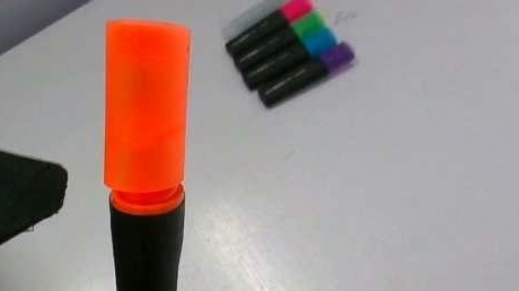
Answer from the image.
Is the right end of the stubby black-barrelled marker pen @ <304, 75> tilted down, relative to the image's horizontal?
no
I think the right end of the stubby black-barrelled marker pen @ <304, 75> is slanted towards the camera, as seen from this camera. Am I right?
no
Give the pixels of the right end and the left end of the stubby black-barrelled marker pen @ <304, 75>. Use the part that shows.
<352, 50> and <260, 98>
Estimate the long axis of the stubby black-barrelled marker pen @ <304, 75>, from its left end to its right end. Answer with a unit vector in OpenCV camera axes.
(0.89, -0.43, 0.15)
